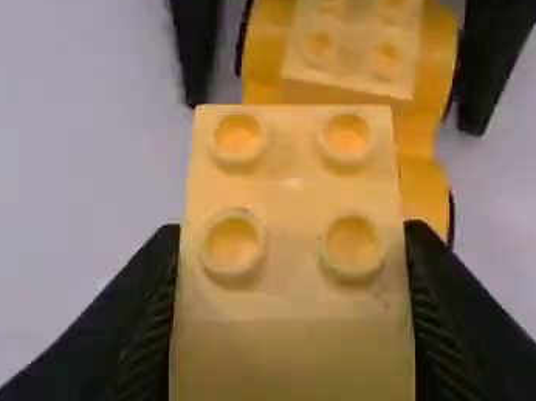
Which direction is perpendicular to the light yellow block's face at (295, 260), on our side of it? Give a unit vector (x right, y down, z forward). (-0.05, -0.34, -0.94)
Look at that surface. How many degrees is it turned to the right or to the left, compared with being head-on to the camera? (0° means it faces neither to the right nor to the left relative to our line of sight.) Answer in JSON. {"direction": "none", "degrees": 0}
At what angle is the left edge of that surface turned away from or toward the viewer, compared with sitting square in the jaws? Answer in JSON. {"direction": "none", "degrees": 0}
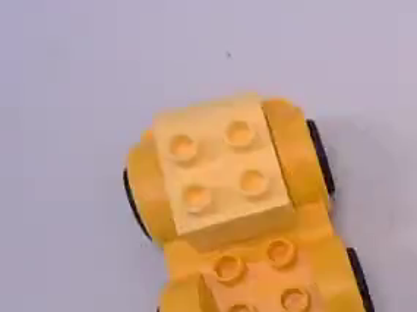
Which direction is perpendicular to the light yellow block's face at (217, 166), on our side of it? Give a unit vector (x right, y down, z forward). (-0.24, -0.40, -0.88)
